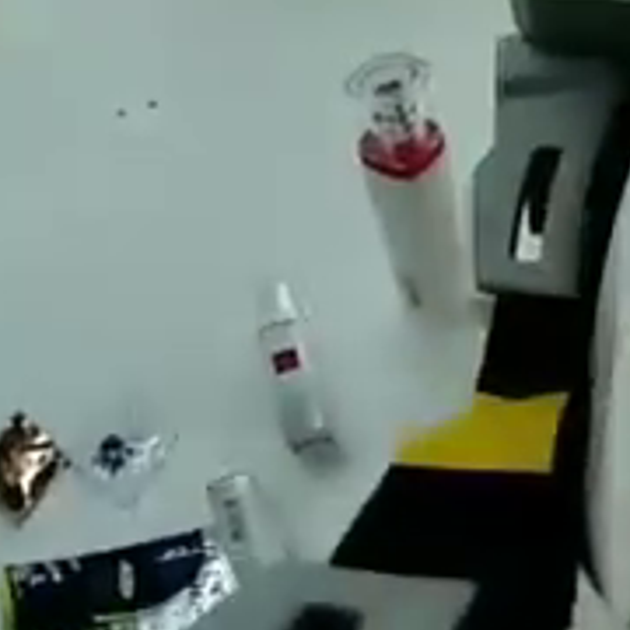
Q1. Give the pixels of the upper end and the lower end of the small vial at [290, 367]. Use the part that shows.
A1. [273, 281] and [310, 452]

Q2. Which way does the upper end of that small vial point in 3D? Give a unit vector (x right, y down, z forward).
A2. (-0.15, -0.75, 0.65)

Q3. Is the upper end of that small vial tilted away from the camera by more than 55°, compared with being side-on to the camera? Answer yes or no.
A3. no

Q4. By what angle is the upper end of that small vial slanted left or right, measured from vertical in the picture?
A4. left by 12°

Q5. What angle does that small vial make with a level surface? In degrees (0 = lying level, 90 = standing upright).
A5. 2°

